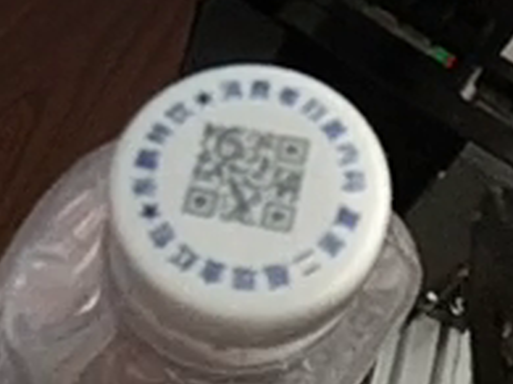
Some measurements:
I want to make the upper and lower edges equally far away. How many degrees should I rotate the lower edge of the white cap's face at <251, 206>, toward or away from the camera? turn it 20 degrees away from the camera
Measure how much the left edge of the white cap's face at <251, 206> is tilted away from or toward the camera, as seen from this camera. 6 degrees toward the camera
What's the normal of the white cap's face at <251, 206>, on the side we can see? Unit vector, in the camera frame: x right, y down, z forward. [0.11, -0.35, -0.93]
